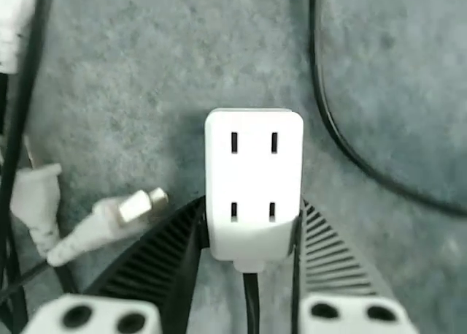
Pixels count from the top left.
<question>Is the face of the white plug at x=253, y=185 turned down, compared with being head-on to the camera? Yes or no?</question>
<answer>yes</answer>
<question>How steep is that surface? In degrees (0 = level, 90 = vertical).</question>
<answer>5 degrees</answer>
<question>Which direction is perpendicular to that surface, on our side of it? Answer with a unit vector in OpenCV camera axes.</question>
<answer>(-0.04, 0.31, -0.95)</answer>
